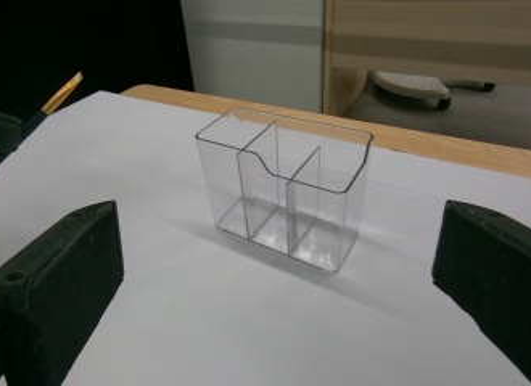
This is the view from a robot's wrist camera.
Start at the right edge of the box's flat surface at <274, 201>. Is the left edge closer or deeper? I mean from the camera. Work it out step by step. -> Normal (right, down, forward): [-0.51, 0.57, -0.65]
Result: Deeper.
